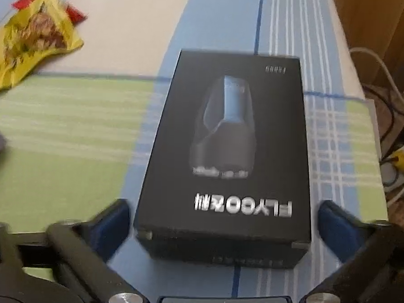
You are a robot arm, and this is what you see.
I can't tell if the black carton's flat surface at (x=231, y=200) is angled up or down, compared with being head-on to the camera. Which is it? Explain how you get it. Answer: Normal (right, down, forward): [-0.03, -0.56, -0.83]
Result: Up
